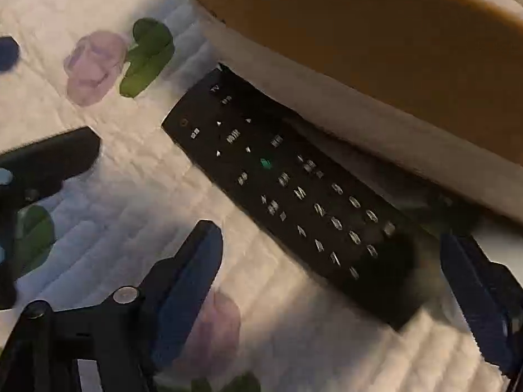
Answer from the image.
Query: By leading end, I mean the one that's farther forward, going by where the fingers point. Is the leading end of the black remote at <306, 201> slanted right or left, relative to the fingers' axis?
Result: Left.
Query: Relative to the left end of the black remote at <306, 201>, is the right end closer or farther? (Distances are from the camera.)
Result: Closer.
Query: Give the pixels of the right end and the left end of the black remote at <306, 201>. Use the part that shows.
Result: <429, 305> and <189, 89>
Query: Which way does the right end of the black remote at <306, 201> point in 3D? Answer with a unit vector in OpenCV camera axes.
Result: x=0.69, y=0.67, z=-0.27
